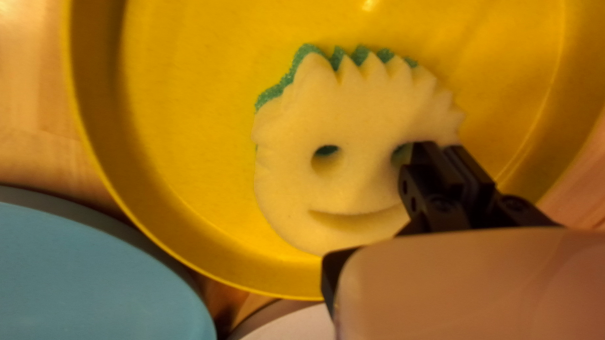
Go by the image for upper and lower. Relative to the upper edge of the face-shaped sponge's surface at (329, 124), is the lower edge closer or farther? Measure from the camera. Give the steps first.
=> Normal (right, down, forward): (0.12, 0.44, -0.89)
Result: farther
